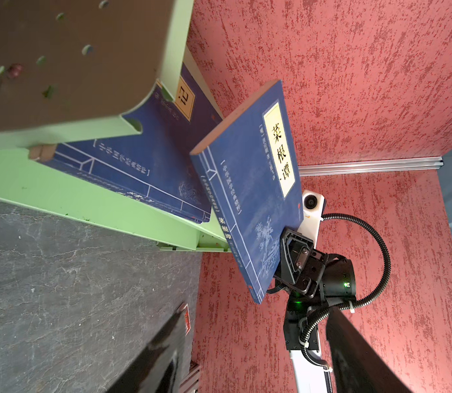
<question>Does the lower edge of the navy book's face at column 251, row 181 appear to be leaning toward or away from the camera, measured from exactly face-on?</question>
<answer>Away.</answer>
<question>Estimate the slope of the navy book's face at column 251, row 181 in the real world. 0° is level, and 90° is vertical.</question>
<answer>23 deg.</answer>
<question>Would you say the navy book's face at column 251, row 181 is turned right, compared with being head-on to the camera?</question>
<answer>Yep.</answer>
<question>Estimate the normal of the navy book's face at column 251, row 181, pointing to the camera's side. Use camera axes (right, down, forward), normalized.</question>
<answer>x=0.75, y=0.17, z=-0.64</answer>
